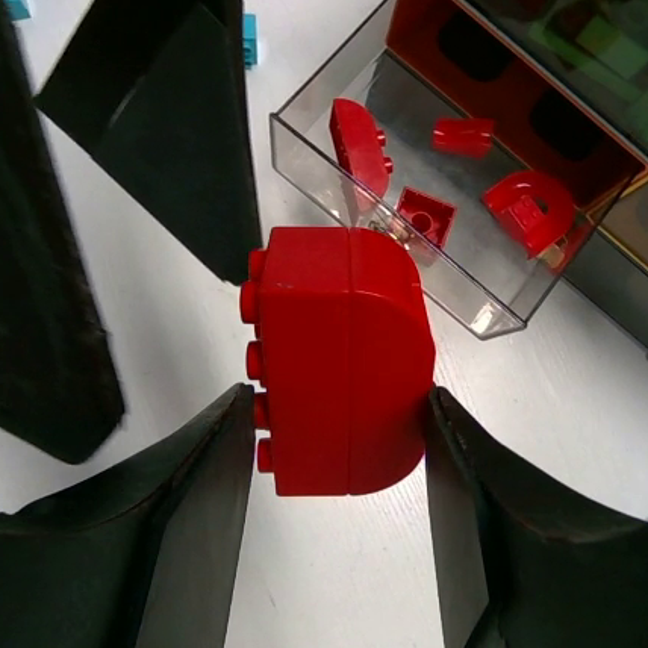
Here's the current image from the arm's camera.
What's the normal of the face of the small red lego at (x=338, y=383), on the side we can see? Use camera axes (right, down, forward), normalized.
[-0.03, 0.51, -0.86]
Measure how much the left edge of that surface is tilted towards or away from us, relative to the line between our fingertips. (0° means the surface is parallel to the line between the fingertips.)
Towards us by 2 deg.
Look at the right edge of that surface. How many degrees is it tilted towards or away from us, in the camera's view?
0 deg.
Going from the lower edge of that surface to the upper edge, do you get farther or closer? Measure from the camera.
Closer.
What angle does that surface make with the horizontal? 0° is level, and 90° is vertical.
40 deg.
